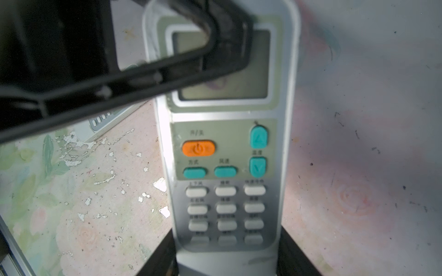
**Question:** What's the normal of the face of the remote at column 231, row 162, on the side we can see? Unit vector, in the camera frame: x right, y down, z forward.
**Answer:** [-0.03, 0.22, -0.97]

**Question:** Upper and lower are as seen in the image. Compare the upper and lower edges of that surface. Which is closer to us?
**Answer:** upper

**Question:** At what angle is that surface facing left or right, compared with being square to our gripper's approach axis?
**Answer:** left by 1 degree

